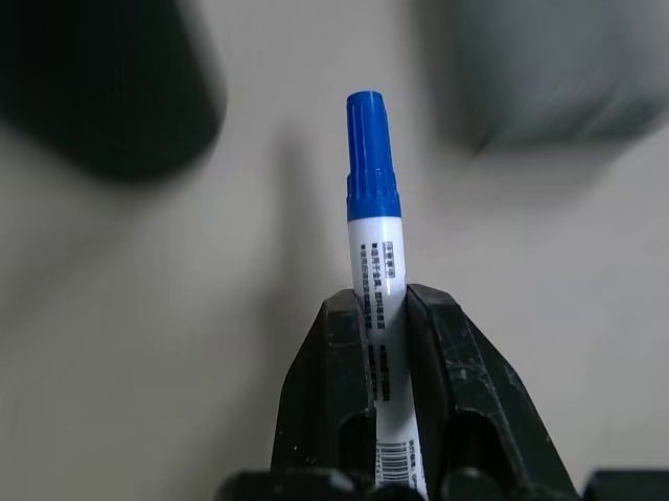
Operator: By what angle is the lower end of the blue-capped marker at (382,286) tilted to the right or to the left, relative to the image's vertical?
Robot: To the right by 6 degrees
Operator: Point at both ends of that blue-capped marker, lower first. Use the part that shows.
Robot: (403,499) and (362,91)
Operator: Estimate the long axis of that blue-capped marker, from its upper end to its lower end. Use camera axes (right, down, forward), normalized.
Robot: x=0.09, y=0.99, z=-0.10
